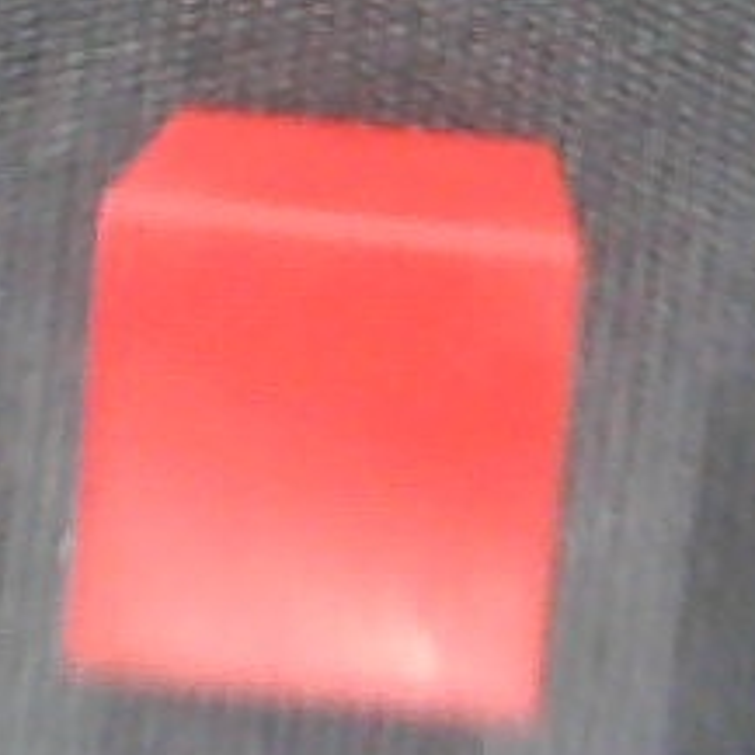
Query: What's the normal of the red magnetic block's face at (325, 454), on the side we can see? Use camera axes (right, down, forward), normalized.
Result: [-0.01, 0.28, -0.96]
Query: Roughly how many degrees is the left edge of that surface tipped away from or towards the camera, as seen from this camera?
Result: 3 degrees away
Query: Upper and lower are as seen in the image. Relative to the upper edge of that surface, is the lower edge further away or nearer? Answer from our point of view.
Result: further away
